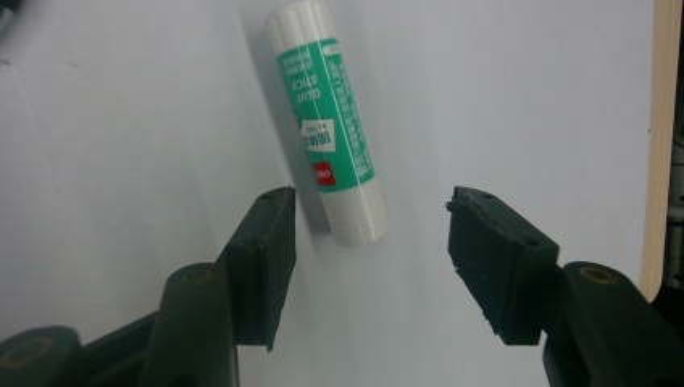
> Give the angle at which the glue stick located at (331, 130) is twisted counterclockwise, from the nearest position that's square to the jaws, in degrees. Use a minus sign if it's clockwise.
16
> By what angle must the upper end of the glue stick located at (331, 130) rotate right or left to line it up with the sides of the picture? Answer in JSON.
{"turn": "right", "degrees": 15}
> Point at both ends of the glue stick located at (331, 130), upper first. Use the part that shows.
(296, 3) and (362, 244)
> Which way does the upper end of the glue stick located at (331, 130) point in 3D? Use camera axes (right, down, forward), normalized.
[-0.26, -0.93, -0.26]
